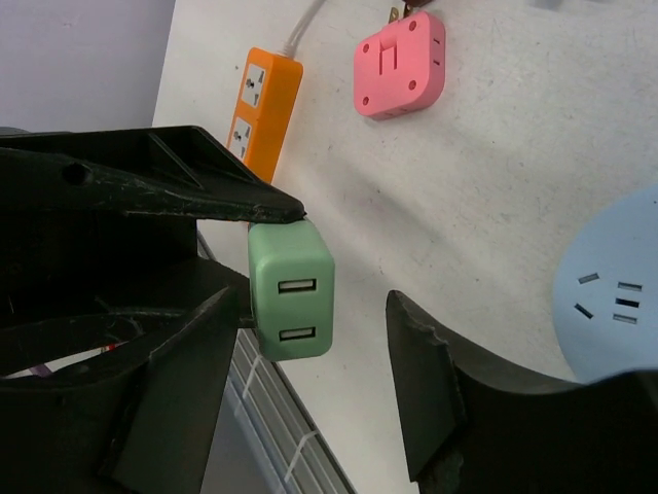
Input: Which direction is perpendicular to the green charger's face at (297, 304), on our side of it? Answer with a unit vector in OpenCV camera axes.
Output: (0.14, 0.36, -0.92)
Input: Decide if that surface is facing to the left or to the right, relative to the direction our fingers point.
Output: to the right
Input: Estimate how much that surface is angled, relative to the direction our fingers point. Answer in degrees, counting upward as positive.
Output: 29
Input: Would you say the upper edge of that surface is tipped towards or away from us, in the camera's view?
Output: towards us
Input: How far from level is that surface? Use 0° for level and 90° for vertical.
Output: 61°
